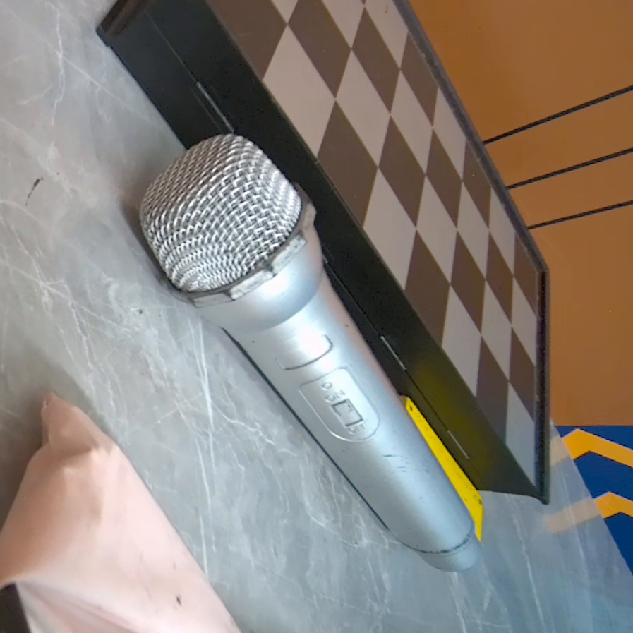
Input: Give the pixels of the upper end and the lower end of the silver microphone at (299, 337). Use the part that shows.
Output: (177, 160) and (460, 570)
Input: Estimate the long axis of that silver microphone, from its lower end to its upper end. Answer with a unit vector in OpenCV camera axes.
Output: (-0.37, -0.63, -0.68)
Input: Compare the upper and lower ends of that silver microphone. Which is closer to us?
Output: Upper.
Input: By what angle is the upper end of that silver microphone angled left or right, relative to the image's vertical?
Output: Left by 35 degrees.
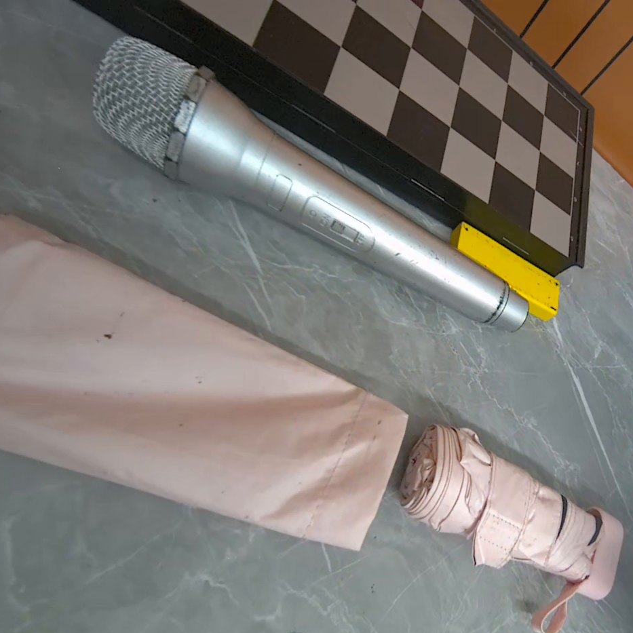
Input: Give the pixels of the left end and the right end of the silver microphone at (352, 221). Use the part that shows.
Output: (97, 73) and (524, 321)
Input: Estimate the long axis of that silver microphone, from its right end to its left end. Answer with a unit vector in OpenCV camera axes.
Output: (-0.91, -0.37, -0.19)
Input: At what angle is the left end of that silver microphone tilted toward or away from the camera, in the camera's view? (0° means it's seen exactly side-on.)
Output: Toward by 13 degrees.
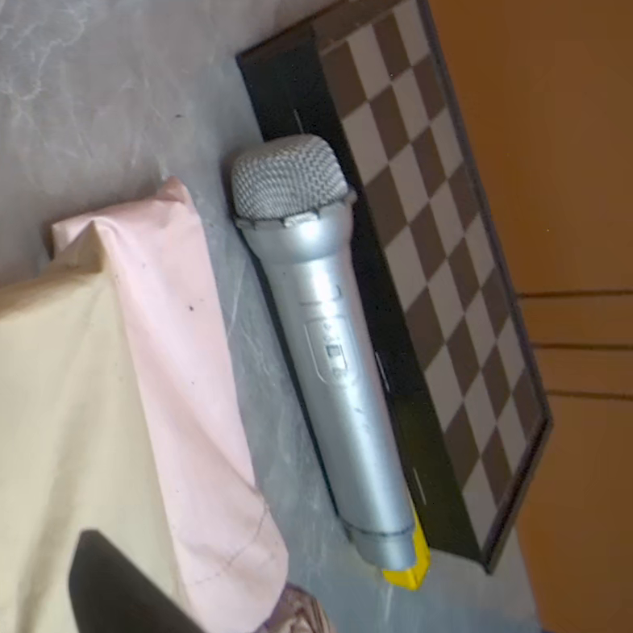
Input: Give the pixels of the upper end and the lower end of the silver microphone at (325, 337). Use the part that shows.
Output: (272, 140) and (389, 570)
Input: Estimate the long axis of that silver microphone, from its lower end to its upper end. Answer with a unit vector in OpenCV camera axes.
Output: (-0.17, -0.87, -0.46)
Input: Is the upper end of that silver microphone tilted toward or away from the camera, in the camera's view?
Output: Toward.
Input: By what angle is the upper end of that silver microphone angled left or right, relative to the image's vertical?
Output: Left by 15 degrees.
